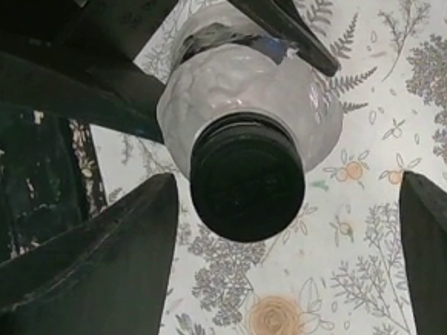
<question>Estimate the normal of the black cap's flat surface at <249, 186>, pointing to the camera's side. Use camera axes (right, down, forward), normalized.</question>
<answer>(0.02, 0.17, -0.98)</answer>
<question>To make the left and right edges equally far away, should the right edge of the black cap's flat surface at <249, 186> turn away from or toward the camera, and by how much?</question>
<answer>Turn it toward the camera by 3 deg</answer>
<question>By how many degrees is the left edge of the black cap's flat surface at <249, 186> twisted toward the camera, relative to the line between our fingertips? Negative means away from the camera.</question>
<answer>8</answer>
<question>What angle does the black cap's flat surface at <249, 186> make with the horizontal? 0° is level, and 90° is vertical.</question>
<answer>20 deg</answer>
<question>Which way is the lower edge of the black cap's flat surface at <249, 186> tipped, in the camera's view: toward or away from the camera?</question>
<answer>Away</answer>
